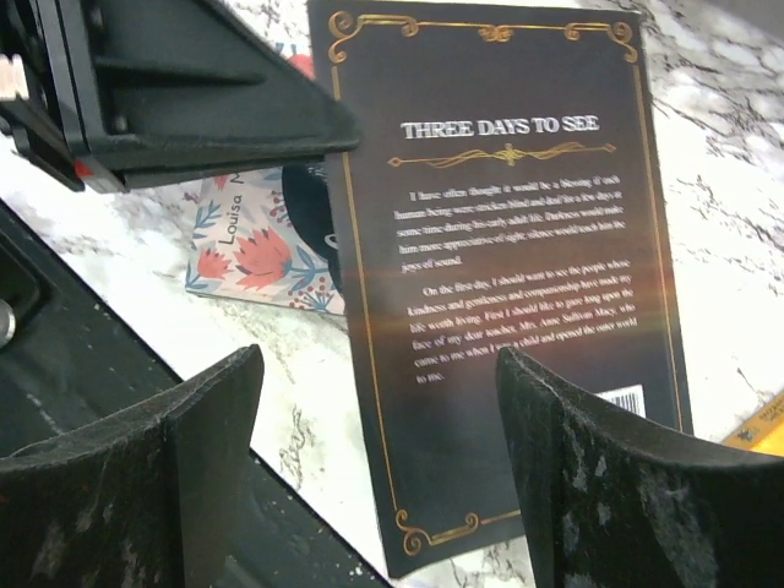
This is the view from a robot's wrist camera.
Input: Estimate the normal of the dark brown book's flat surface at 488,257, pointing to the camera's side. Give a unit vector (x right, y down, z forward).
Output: [0.24, -0.03, -0.97]
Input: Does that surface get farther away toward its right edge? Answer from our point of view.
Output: Yes
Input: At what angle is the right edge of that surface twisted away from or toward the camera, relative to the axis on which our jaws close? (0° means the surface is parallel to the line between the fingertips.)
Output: 15° away
